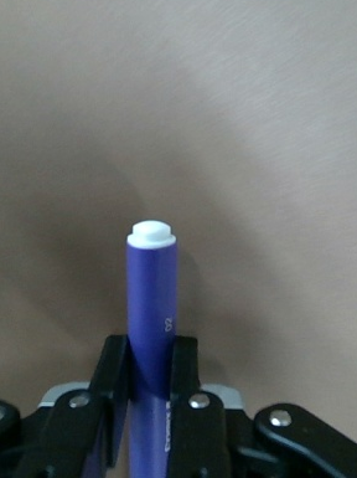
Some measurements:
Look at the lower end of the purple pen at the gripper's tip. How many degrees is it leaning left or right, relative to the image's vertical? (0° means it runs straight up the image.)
Left by 1 deg.
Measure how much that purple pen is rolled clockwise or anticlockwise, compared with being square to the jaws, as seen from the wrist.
Clockwise by 2 deg.
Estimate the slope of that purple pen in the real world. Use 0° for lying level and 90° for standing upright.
4 deg.
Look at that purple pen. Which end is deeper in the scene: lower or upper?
Lower.
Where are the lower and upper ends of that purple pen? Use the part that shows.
<149, 477> and <152, 221>
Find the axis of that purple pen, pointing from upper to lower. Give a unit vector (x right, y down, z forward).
(-0.02, 0.95, 0.30)
